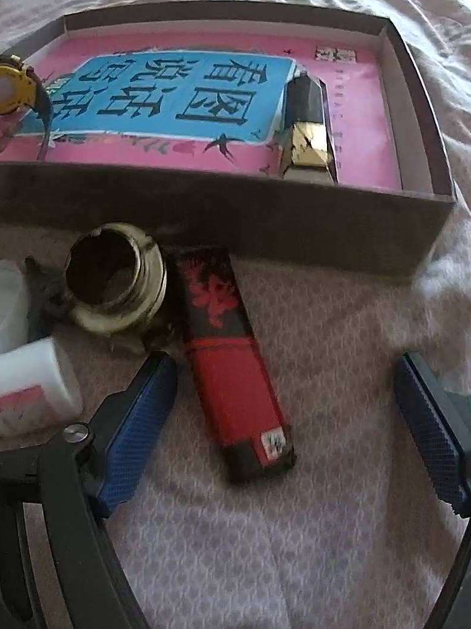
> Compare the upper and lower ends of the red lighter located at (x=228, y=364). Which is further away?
Upper
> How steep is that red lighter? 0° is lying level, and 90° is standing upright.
5 degrees
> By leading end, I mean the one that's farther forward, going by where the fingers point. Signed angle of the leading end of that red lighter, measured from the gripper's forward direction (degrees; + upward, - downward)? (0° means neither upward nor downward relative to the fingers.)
48
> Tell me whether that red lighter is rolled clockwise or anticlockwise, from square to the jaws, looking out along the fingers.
Anticlockwise
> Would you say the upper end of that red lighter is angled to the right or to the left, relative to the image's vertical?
Left
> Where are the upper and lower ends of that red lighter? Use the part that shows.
(x=196, y=247) and (x=265, y=478)
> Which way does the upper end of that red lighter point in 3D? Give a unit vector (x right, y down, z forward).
x=-0.27, y=-0.90, z=0.34
